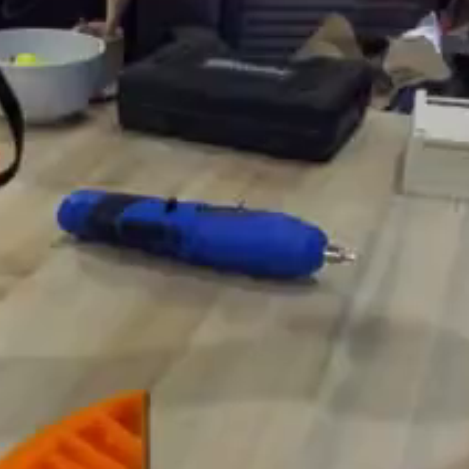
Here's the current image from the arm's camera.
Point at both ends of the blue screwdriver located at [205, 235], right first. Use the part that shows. [354, 259] and [58, 210]
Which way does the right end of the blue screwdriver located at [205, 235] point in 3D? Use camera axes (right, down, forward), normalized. (0.95, 0.17, -0.25)
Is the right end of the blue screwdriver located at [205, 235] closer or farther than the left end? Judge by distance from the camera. Closer
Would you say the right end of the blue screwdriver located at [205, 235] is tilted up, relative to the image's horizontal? No
